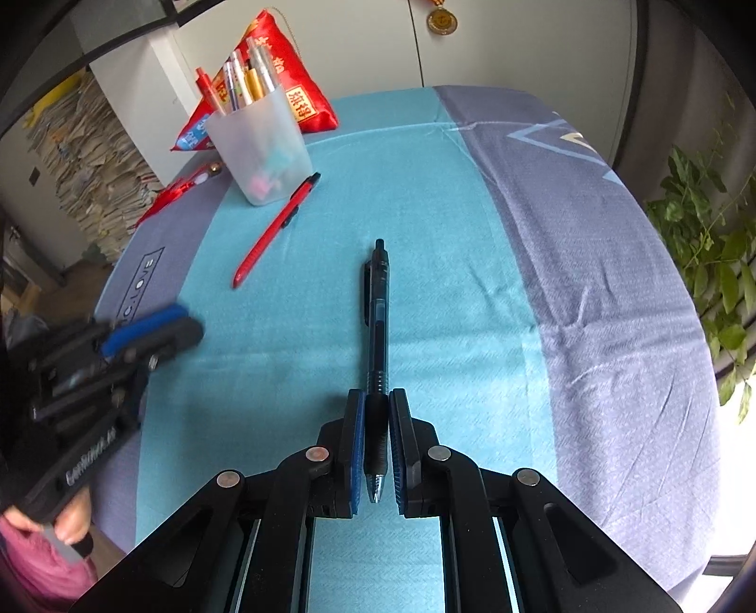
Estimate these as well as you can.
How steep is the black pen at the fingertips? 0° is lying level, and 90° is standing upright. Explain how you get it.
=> Ends: upper [376, 239]; lower [377, 502]
Axis, lower to upper (right, down, forward): (-0.01, -0.83, 0.56)
Up: (-0.18, -0.52, -0.84)
Result: 2°
